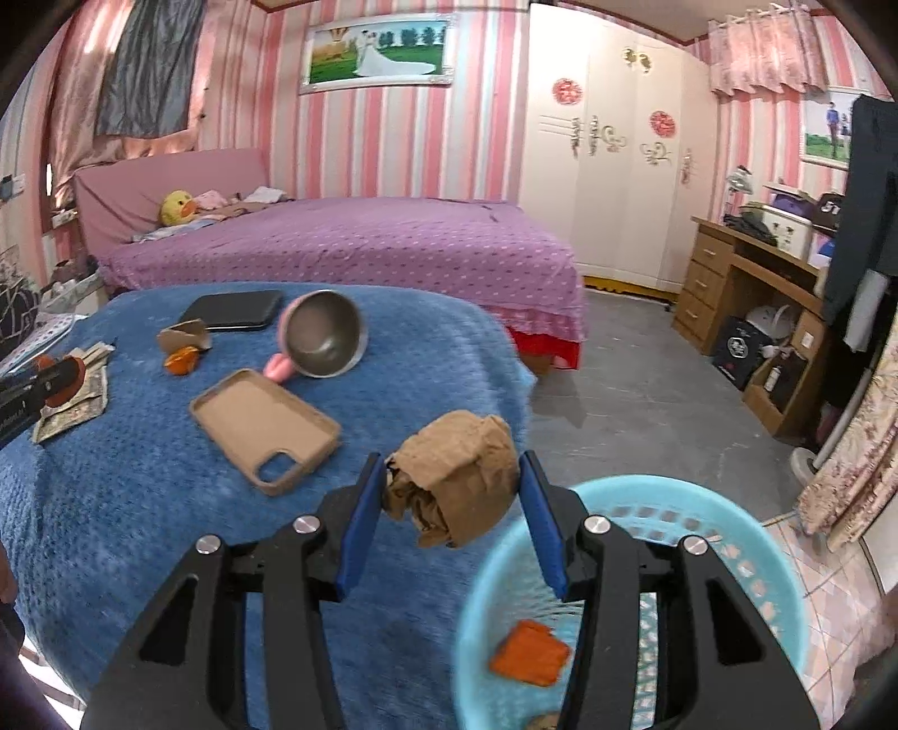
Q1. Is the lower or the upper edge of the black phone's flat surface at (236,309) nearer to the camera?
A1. the lower edge

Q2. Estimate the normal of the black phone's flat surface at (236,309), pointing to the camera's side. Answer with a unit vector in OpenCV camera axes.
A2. x=0.07, y=-0.73, z=-0.68

